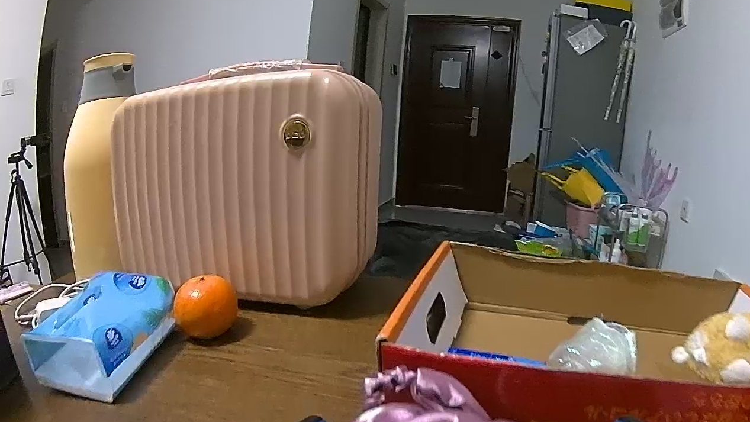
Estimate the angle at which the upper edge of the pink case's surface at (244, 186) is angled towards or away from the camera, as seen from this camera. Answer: 9 deg towards
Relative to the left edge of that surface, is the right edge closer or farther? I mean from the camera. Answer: closer
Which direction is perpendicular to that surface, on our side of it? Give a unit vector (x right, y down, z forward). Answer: [-0.24, 0.19, -0.95]
